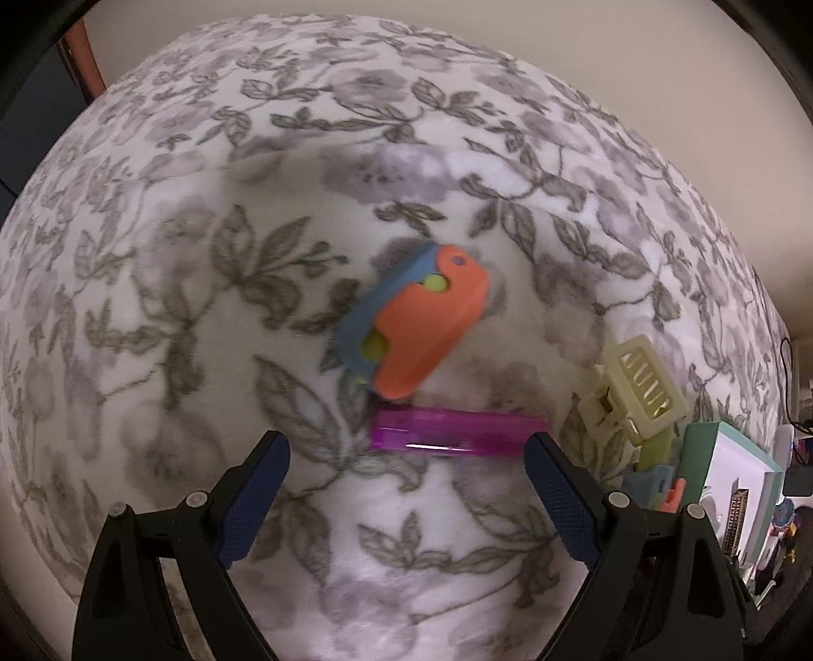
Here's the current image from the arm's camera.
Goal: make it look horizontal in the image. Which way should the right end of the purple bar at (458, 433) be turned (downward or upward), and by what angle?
turn it upward by 4°
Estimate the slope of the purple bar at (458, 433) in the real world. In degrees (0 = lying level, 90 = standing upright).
3°
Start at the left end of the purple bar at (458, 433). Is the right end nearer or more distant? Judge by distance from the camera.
more distant
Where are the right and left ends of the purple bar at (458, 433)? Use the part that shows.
(546, 436) and (369, 425)
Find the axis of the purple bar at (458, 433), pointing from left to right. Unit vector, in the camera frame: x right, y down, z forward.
(0.98, 0.14, 0.14)
